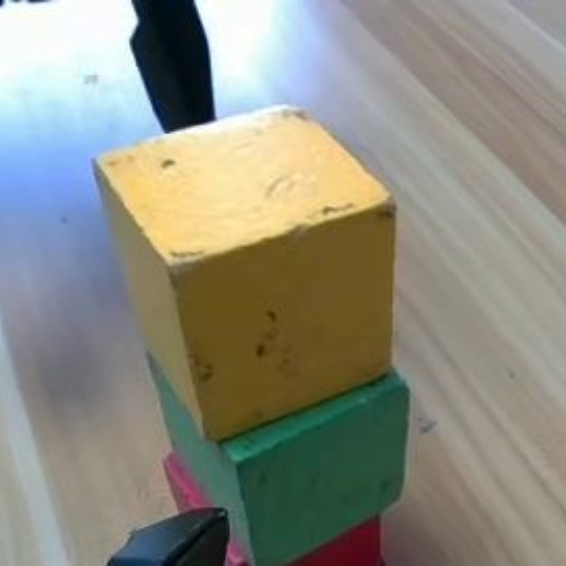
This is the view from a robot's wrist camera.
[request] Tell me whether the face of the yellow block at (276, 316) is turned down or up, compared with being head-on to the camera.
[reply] Down.
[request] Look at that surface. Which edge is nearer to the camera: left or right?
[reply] Left.
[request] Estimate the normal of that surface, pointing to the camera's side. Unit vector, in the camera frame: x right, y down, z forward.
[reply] (0.42, 0.49, -0.77)
